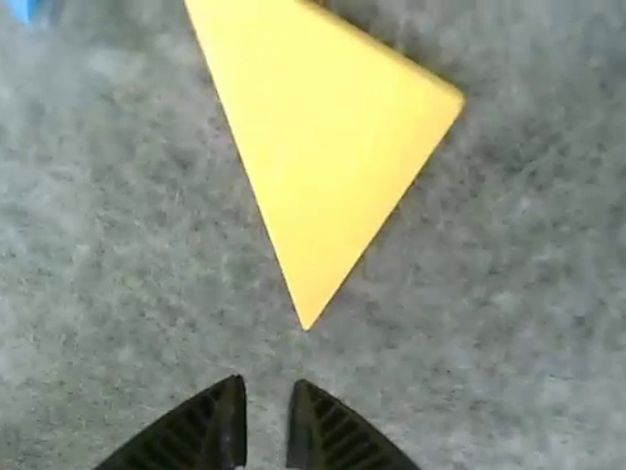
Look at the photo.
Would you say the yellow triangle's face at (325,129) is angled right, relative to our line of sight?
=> No.
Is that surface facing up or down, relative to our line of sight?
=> Down.
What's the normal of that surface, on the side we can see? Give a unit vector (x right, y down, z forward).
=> (-0.18, 0.43, -0.89)
